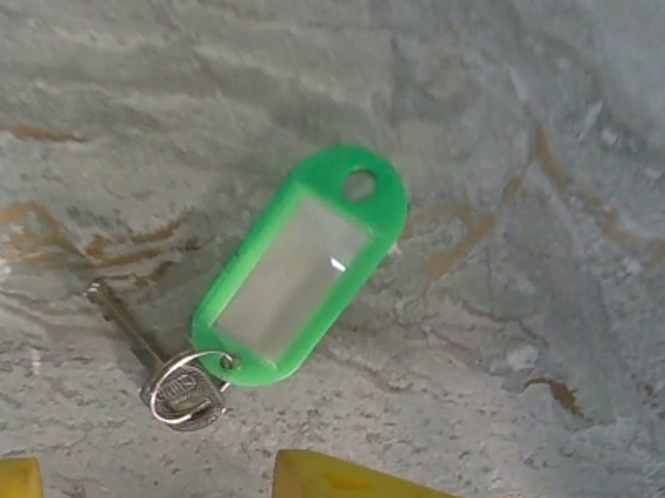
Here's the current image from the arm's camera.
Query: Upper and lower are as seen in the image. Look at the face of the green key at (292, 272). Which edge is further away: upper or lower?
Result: lower
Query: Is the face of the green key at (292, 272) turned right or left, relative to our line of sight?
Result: right
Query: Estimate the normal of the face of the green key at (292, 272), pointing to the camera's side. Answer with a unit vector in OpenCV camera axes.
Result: x=0.23, y=0.39, z=-0.89
